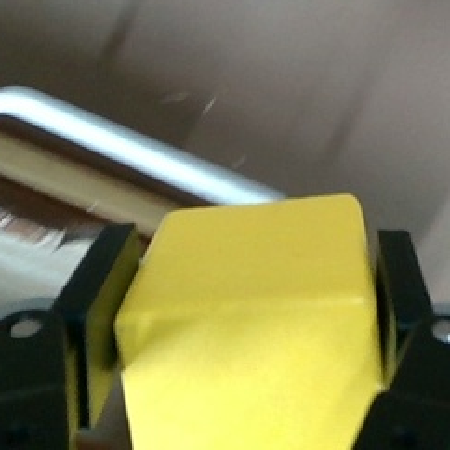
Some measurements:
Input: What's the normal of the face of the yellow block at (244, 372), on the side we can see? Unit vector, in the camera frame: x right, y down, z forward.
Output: (-0.18, 0.47, -0.87)
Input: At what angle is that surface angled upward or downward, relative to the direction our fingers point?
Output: down by 4 degrees
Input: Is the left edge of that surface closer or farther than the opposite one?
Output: farther
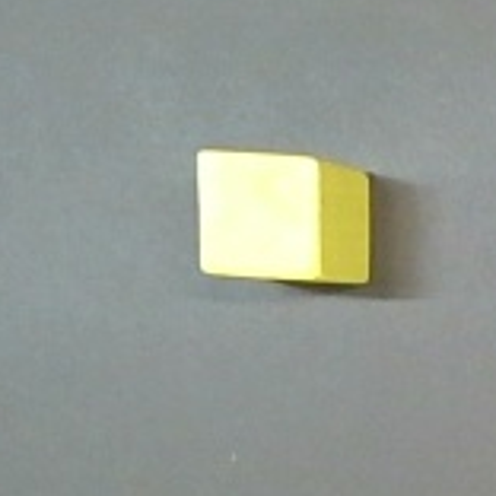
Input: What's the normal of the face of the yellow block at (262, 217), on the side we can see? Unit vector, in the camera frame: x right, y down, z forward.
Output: (-0.43, -0.03, -0.90)
